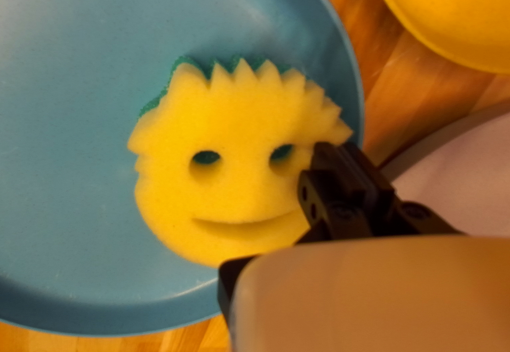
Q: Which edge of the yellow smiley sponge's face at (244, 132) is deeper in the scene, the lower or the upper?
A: the lower edge
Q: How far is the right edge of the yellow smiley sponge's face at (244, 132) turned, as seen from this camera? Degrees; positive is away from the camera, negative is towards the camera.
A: 14
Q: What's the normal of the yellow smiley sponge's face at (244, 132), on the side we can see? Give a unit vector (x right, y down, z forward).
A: [0.26, 0.45, -0.85]
